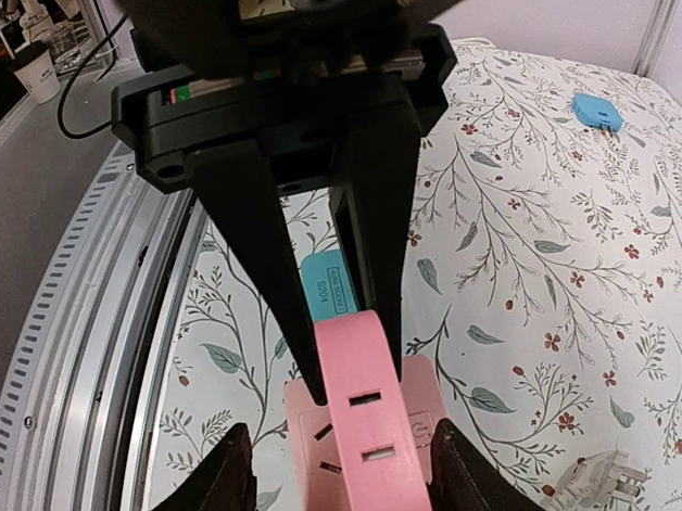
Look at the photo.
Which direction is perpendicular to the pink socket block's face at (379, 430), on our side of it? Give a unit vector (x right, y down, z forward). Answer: [-0.09, -0.56, -0.82]
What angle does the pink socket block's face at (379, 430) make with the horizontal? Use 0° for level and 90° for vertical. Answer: 3°
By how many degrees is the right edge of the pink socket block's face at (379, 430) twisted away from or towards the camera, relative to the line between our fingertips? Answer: 5° towards the camera
